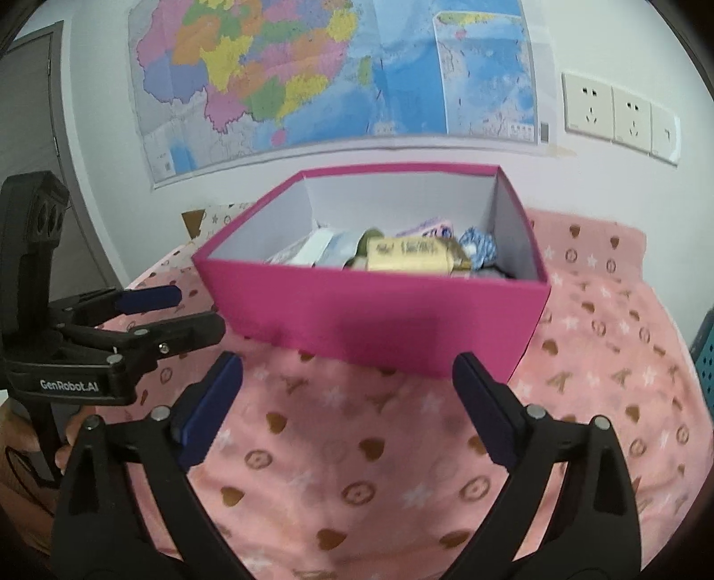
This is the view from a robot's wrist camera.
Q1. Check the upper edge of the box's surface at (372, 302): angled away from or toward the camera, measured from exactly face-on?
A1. Toward

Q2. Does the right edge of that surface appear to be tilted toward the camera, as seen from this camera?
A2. Yes

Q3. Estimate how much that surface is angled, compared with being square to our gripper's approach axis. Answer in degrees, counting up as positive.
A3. -27

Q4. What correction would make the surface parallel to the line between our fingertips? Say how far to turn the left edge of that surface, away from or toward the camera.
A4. Turn it toward the camera by 20 degrees

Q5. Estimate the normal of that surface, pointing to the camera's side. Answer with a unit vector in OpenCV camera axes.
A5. [-0.31, 0.65, -0.69]

